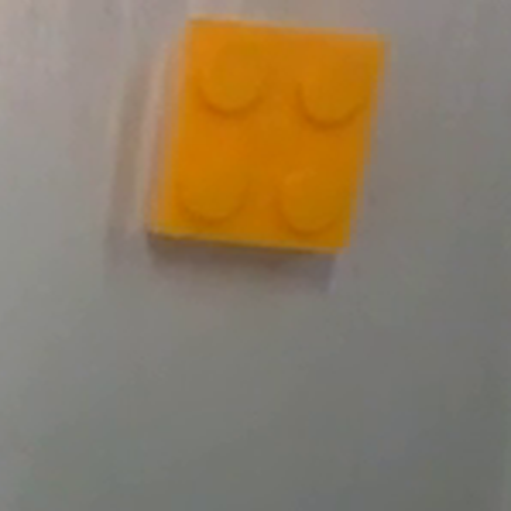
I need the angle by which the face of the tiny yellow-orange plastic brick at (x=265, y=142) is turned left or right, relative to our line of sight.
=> 11 deg right.
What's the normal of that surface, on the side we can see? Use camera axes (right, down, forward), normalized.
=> [0.18, 0.10, -0.98]
